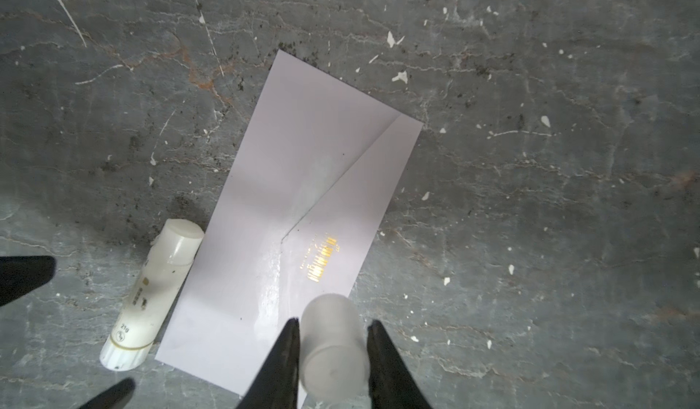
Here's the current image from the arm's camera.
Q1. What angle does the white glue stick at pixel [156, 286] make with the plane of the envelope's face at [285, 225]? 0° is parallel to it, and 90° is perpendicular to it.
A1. 1 degree

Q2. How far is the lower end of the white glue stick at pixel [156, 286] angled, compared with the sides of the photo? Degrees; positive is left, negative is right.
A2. 27

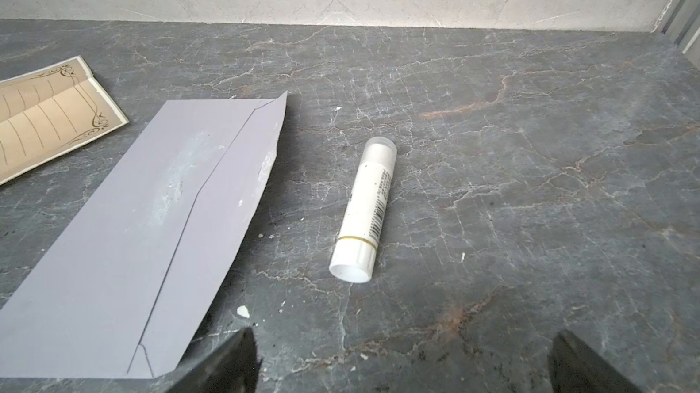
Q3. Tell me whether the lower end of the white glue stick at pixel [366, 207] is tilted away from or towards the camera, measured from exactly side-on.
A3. towards

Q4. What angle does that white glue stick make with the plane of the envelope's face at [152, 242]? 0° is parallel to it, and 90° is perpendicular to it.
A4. 1 degree

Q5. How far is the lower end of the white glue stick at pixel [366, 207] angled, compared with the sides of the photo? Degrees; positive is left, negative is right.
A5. 14

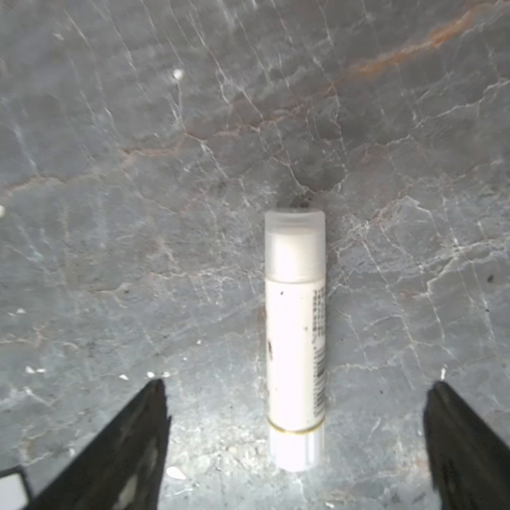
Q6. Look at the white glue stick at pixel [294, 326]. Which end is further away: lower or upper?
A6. lower

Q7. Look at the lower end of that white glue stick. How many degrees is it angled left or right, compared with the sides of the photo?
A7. 1 degree right

